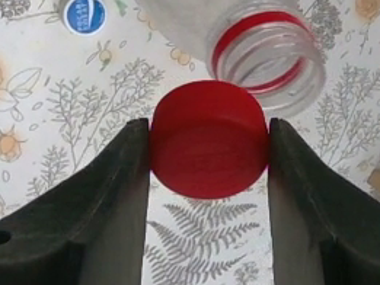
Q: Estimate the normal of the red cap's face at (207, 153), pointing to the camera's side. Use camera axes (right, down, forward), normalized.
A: x=0.01, y=0.64, z=-0.77
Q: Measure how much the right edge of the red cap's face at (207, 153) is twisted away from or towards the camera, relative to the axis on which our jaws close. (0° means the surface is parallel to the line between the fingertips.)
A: away by 3°
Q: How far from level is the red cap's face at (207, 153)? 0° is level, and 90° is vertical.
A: 25°
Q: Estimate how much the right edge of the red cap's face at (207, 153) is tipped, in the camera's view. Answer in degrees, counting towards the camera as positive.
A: -2
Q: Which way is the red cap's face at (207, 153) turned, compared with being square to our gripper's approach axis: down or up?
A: up
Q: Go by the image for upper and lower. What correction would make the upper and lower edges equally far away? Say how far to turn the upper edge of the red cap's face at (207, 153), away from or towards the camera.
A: turn it away from the camera by 41°
